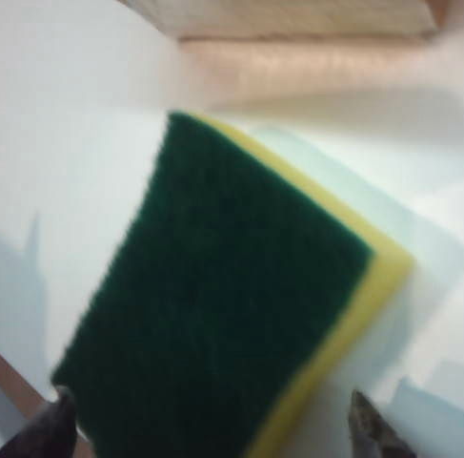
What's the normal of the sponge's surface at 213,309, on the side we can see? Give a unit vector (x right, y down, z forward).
[-0.60, -0.03, -0.80]
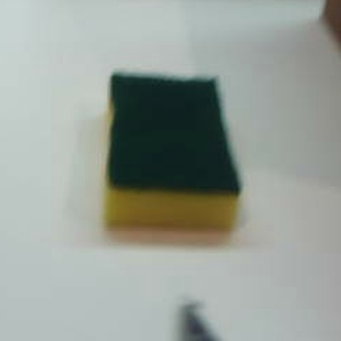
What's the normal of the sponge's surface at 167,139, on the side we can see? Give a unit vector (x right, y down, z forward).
[0.11, -0.74, -0.66]
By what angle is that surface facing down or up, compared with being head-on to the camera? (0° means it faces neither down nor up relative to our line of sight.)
Up by 51°.
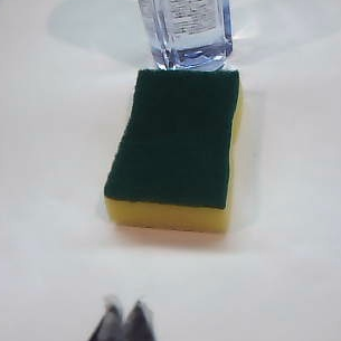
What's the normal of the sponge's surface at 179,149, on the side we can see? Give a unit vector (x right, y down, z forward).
[-0.13, -0.54, -0.83]
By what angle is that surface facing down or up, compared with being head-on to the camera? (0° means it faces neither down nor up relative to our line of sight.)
Up by 35°.
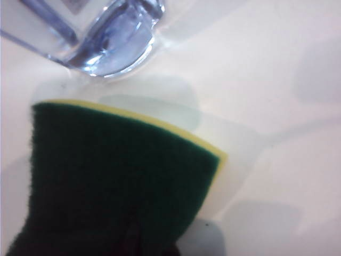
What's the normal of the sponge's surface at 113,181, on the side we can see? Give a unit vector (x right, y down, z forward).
[-0.24, -0.13, -0.96]
